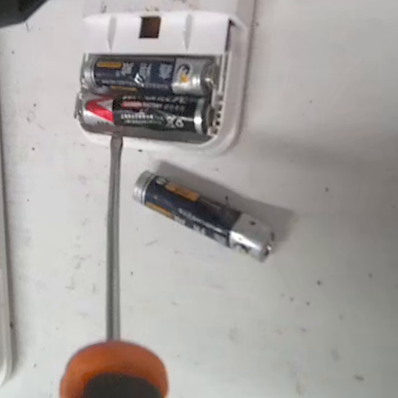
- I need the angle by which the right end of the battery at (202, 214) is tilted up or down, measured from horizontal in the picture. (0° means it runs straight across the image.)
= Down by 25 degrees
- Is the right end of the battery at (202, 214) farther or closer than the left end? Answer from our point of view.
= Closer
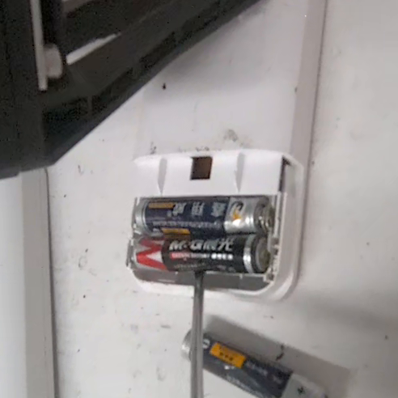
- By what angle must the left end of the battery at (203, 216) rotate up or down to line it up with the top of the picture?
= 0 degrees
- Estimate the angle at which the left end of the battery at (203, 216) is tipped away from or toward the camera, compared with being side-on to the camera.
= Away from the camera by 30 degrees
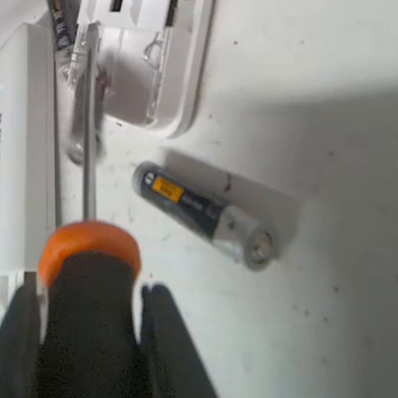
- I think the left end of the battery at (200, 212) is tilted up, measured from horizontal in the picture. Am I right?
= Yes
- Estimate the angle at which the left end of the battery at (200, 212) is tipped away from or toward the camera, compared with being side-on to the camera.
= Away from the camera by 42 degrees
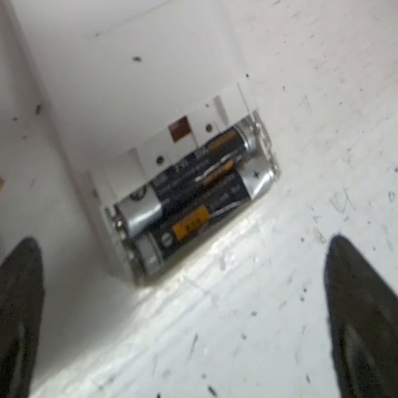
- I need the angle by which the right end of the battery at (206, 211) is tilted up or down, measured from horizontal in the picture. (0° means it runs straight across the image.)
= Up by 36 degrees
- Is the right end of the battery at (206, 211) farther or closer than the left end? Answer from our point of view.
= Farther
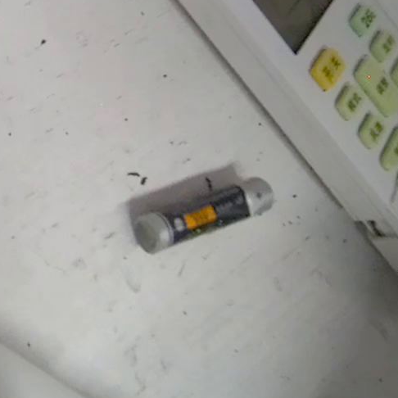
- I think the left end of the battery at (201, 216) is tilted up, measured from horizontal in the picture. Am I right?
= No
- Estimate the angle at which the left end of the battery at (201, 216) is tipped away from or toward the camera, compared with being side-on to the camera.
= Toward the camera by 44 degrees
